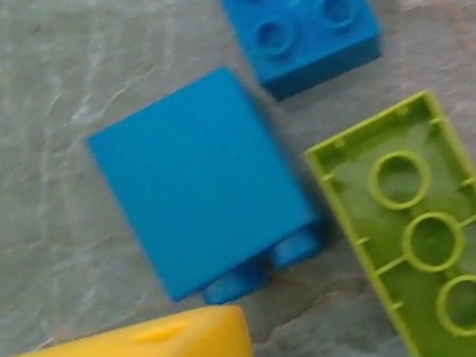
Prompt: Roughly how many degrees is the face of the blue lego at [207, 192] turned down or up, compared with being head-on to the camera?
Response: 4 deg up

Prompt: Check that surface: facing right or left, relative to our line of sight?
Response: left

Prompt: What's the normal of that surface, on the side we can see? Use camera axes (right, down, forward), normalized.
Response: x=-0.28, y=-0.09, z=-0.96

